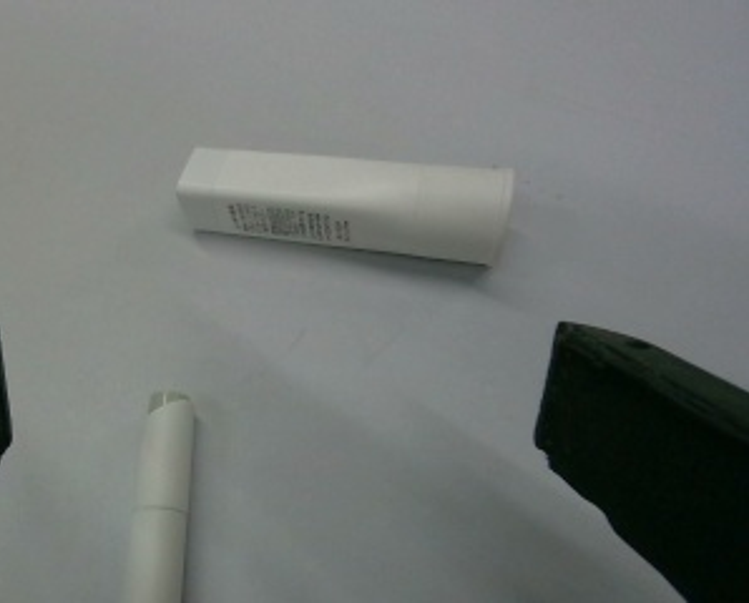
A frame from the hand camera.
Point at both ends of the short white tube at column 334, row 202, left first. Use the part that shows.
column 177, row 183 and column 508, row 223
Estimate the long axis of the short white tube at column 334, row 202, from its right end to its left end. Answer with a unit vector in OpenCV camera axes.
x=-0.98, y=-0.19, z=0.11
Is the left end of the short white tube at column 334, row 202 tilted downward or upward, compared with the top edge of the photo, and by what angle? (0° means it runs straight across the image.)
7 degrees upward
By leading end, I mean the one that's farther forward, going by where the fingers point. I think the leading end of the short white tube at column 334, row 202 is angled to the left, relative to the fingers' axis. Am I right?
yep
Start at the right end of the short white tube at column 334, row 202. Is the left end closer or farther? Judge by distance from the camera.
farther
